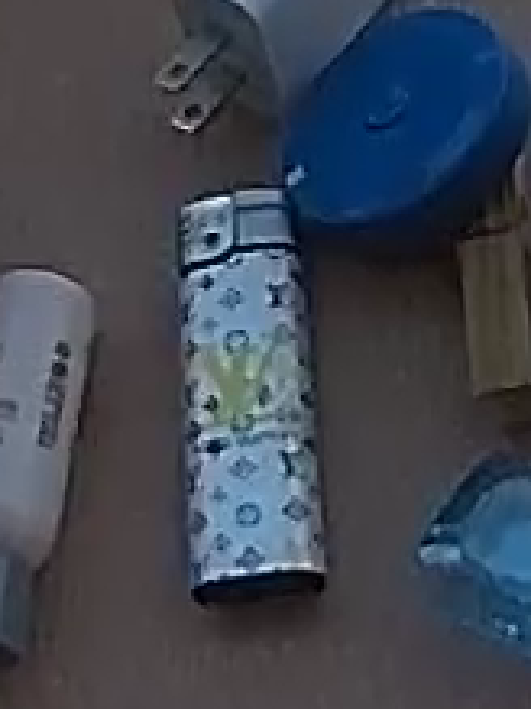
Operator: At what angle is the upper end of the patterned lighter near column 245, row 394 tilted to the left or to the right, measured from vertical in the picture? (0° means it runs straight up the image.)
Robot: 2 deg to the left
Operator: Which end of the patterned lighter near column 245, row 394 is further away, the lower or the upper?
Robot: the upper end
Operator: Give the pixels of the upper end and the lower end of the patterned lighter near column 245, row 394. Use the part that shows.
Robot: column 238, row 189 and column 255, row 598
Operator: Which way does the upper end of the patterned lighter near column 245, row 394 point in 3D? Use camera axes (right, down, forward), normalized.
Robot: (-0.03, -0.84, 0.55)
